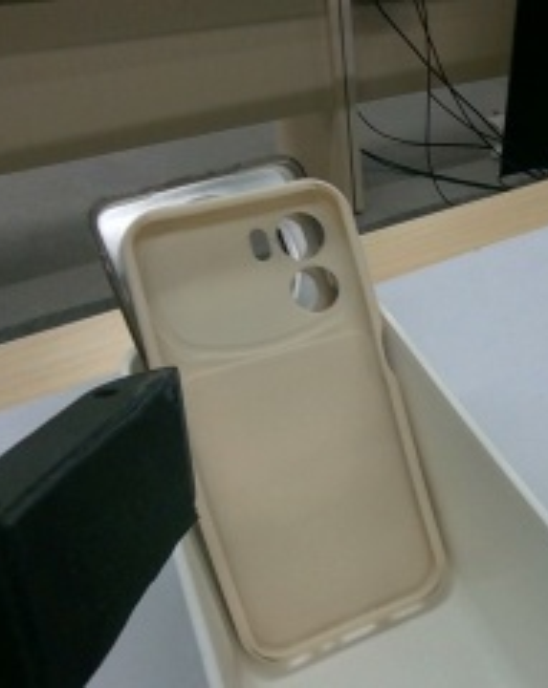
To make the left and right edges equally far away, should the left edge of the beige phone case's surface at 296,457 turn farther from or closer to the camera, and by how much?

turn it farther from the camera by 5 degrees

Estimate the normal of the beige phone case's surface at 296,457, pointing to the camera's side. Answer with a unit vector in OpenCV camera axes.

(0.05, -0.03, -1.00)

